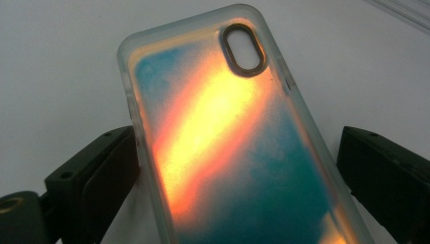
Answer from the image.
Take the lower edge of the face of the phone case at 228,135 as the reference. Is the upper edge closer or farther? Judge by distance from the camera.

Farther.

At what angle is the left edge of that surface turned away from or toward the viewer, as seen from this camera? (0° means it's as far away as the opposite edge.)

Toward the viewer by 3 degrees.

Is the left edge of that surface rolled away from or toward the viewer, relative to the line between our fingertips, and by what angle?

0 degrees.

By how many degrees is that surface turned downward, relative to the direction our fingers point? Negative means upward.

-35

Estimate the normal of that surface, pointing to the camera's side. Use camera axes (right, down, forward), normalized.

[-0.01, -0.29, -0.96]

